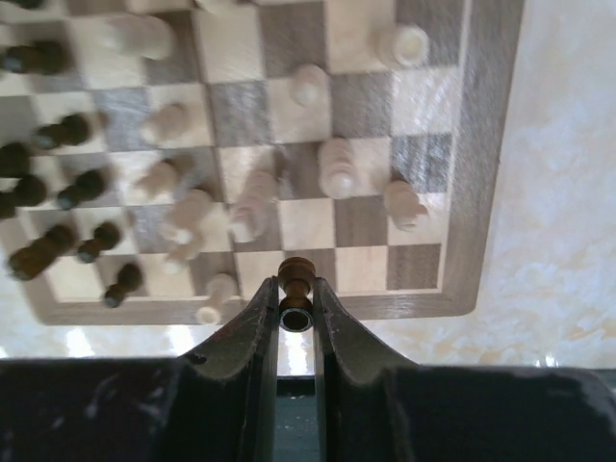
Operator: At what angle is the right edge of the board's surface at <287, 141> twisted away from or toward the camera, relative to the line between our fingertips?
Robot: toward by 3 degrees
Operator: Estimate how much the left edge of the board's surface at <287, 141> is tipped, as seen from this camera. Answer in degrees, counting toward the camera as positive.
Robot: -5
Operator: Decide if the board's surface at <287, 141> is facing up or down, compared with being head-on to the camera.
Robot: down
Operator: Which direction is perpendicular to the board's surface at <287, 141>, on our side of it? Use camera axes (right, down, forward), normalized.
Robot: [-0.04, 0.44, -0.90]
